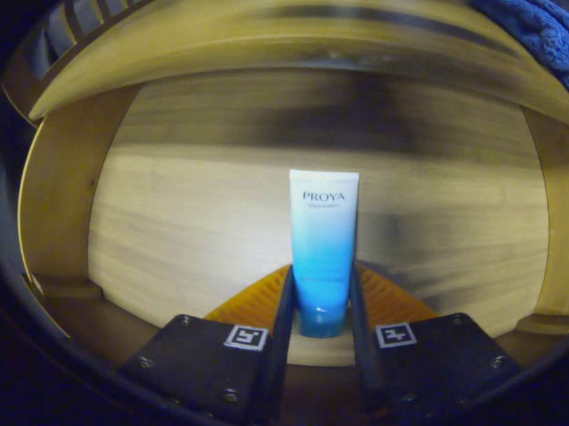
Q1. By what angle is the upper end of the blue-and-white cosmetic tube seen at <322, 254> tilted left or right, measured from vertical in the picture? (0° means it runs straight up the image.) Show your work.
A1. Ends: upper <323, 170>; lower <321, 337>
Result: 1 degree right.

